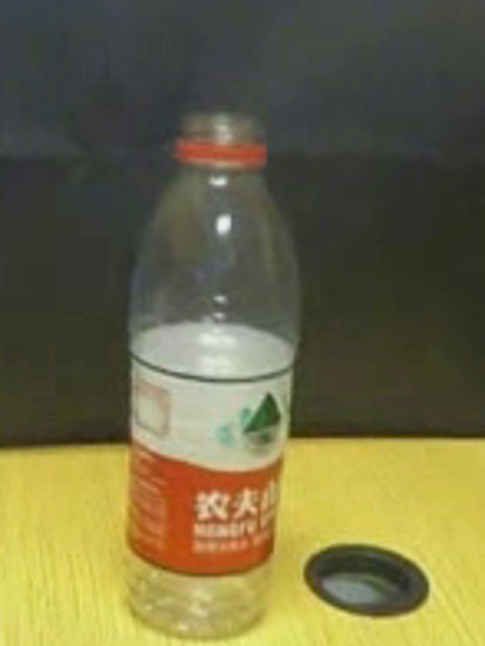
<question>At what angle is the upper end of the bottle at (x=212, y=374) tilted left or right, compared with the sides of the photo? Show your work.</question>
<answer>Ends: upper (x=217, y=112); lower (x=193, y=637)
Result: 3° right</answer>
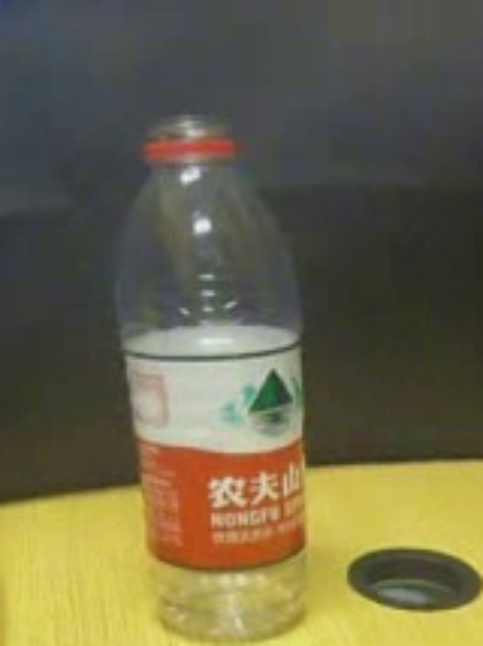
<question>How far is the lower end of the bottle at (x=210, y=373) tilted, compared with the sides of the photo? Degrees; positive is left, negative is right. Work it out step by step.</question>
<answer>Ends: lower (x=233, y=639); upper (x=175, y=116)
Result: -6</answer>
